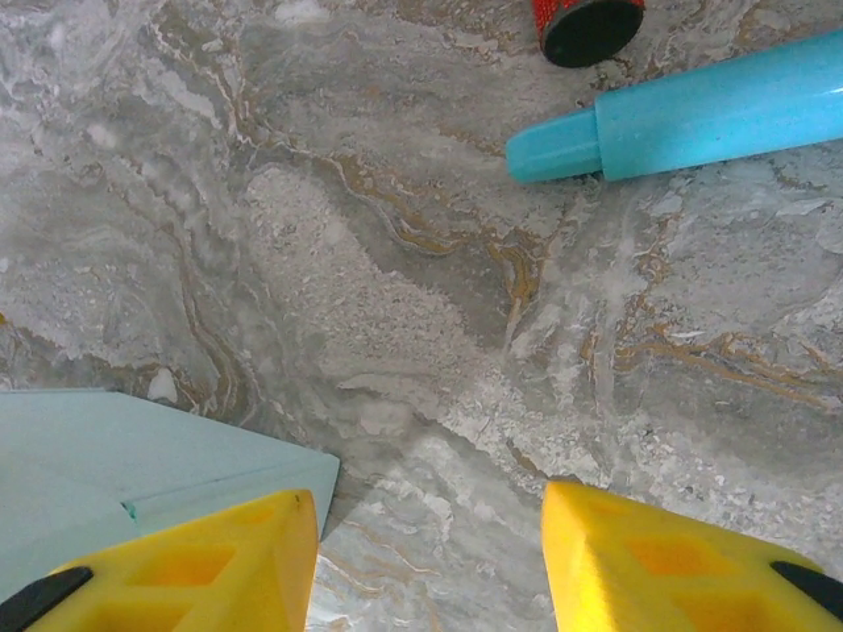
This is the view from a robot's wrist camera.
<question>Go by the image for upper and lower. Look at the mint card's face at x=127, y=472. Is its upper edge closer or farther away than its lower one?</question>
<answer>Farther away</answer>
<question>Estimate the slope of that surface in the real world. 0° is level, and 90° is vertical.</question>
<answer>85 deg</answer>
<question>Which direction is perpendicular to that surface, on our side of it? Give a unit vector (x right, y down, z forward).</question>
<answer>(0.14, -0.99, 0.03)</answer>
